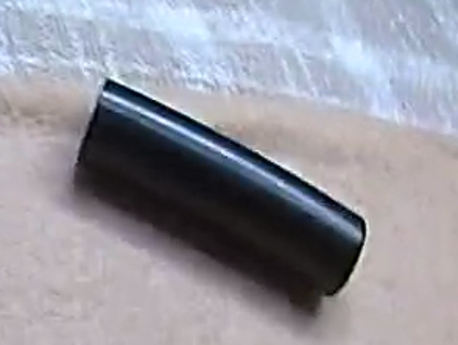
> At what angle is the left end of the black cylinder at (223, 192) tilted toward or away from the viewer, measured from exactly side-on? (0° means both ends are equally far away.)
Toward the viewer by 8°
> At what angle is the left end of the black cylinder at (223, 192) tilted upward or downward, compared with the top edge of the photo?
Upward by 30°
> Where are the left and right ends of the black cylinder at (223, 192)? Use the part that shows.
(89, 122) and (351, 273)
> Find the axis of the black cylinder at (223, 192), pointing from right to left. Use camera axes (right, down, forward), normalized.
[-0.89, -0.44, -0.14]
